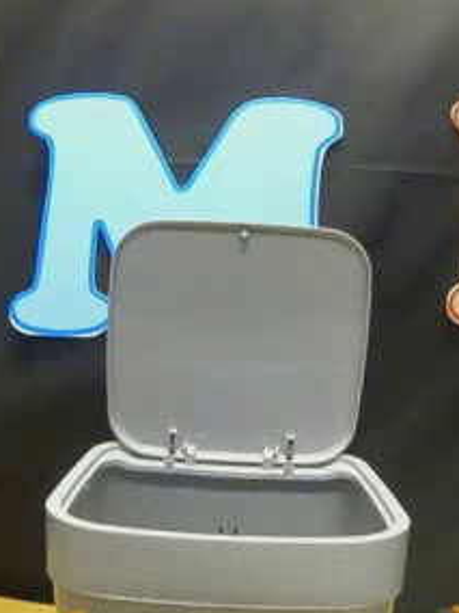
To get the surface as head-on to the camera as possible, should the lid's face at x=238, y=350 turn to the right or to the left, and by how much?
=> Turn it 1 degree to the right.
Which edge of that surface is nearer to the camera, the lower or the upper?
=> The upper edge.
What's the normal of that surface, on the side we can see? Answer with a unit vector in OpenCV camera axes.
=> [-0.02, 0.19, -0.98]
